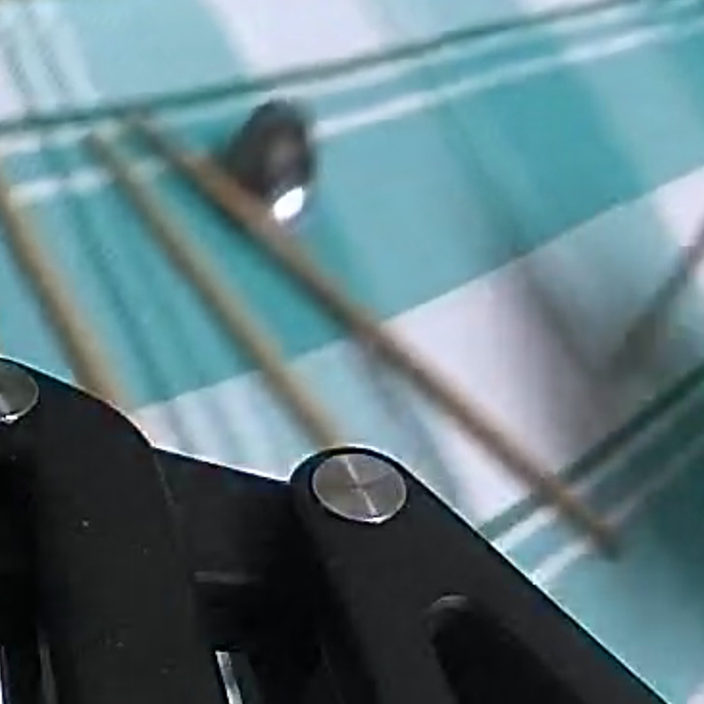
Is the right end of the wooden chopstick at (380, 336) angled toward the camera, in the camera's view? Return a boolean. False
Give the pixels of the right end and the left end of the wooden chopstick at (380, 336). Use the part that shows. (613, 550) and (137, 119)
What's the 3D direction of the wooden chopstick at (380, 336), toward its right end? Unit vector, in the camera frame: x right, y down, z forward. x=0.73, y=0.65, z=0.20
